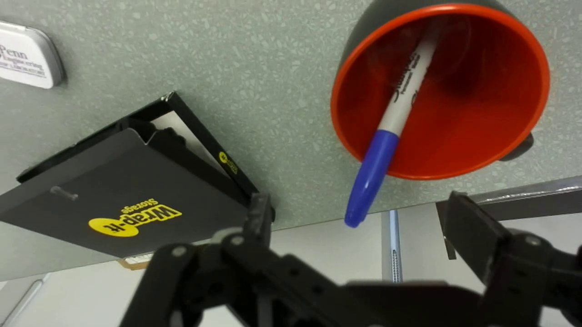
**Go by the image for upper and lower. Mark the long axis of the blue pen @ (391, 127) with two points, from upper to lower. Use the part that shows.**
(440, 15) and (348, 226)

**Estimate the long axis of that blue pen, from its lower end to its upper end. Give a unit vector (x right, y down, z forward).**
[0.41, -0.91, 0.07]

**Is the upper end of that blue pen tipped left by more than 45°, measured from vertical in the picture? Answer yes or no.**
No

